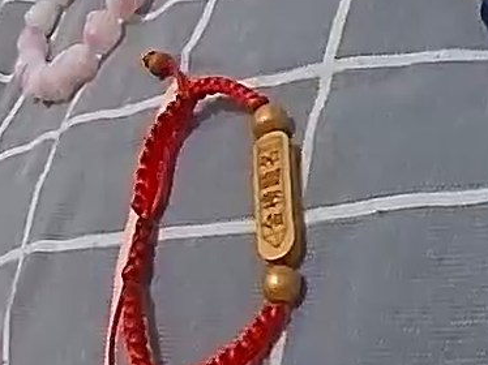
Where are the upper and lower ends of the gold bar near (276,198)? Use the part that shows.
(272,129) and (283,267)
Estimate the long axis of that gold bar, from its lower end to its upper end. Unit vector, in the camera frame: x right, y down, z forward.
x=-0.06, y=-0.80, z=0.60
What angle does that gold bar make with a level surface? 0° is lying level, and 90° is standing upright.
3°
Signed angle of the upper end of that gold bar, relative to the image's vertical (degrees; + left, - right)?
5
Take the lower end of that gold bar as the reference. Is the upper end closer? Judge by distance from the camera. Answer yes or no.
no
